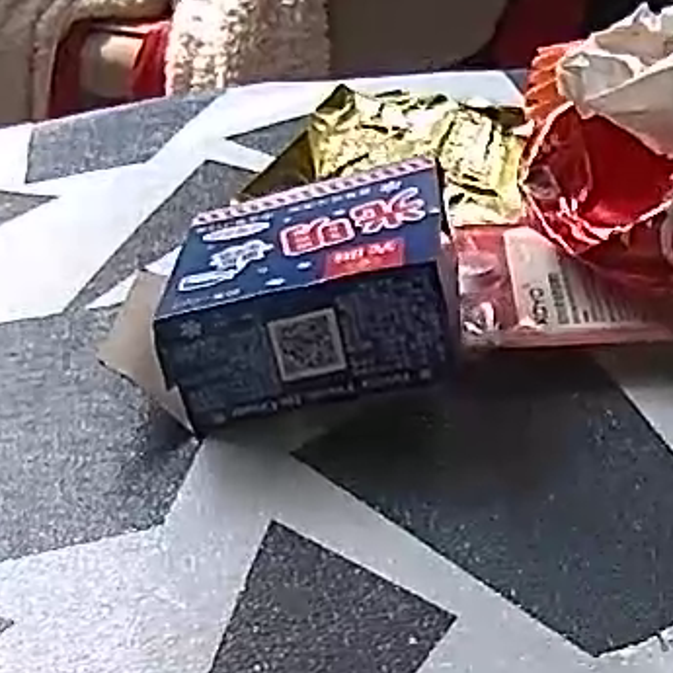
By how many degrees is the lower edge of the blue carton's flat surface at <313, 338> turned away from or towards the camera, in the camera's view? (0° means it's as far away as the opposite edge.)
away from the camera by 28 degrees
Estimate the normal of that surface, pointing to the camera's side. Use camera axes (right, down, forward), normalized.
x=-0.06, y=0.47, z=-0.88
